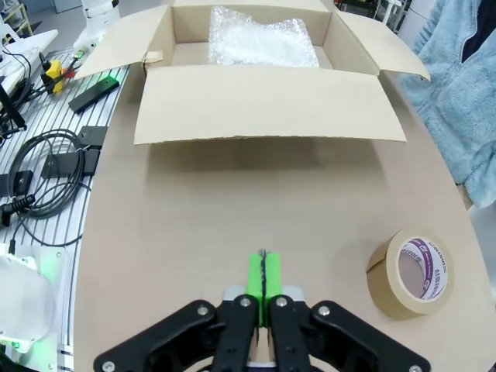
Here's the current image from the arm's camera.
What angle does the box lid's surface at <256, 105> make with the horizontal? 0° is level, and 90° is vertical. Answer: 6°
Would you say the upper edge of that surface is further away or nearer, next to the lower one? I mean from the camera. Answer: Further away
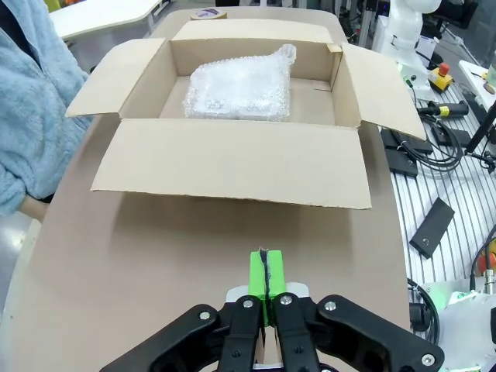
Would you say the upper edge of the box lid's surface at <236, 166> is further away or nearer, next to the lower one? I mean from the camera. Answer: Further away
